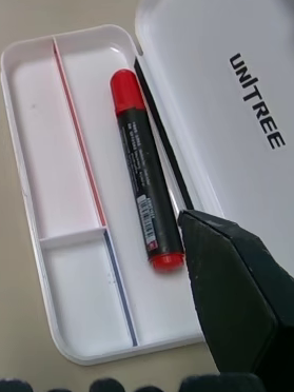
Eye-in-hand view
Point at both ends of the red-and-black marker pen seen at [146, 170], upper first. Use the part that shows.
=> [123, 69] and [169, 271]
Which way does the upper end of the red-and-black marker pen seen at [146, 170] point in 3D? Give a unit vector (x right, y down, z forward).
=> (-0.20, -0.91, 0.36)
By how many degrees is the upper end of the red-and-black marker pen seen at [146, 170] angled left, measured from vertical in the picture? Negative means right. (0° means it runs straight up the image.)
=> 13
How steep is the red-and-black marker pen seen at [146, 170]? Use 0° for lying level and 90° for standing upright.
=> 0°.
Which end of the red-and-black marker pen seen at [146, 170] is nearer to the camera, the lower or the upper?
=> Lower.
